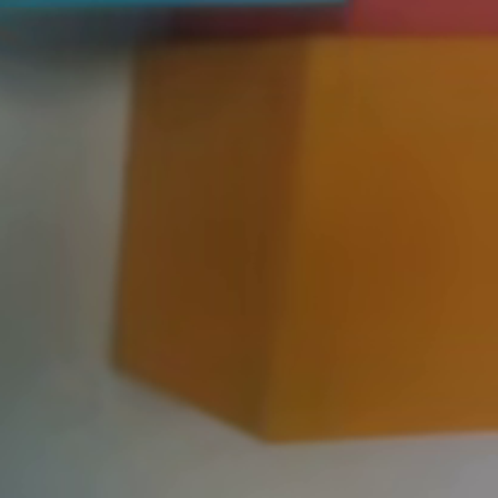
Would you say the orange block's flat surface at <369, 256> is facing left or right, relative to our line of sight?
Right

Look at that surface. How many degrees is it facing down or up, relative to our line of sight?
10° down

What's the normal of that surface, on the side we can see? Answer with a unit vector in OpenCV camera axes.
x=0.46, y=0.14, z=-0.88

